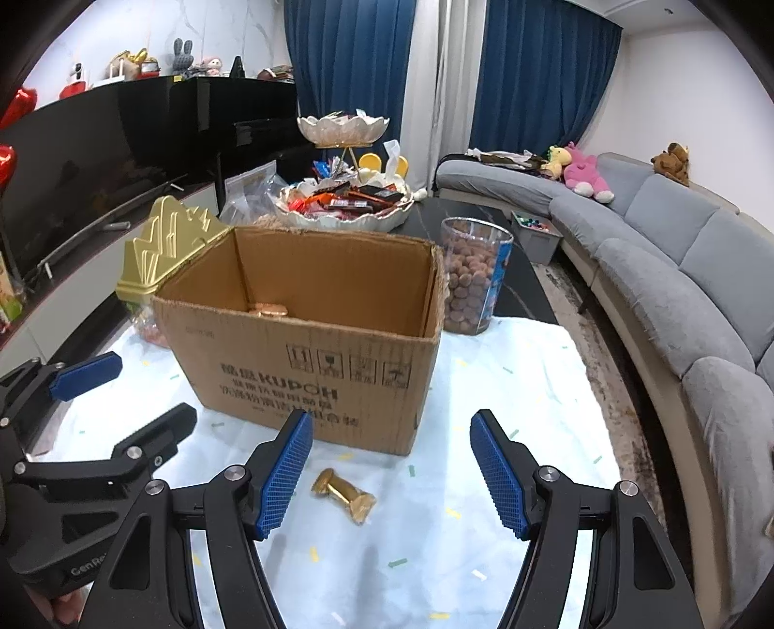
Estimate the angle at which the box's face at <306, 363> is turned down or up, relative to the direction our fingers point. down by 26°
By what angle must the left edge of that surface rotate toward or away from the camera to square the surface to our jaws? turn it toward the camera by 9°
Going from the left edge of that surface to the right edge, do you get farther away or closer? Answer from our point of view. closer
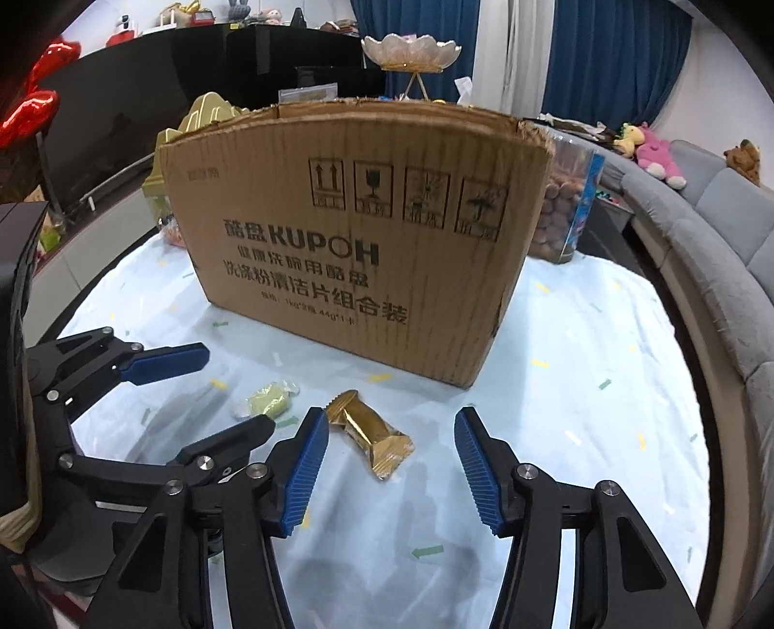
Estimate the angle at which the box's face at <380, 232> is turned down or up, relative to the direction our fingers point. down by 34°
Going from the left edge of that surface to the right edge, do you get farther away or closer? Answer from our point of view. closer
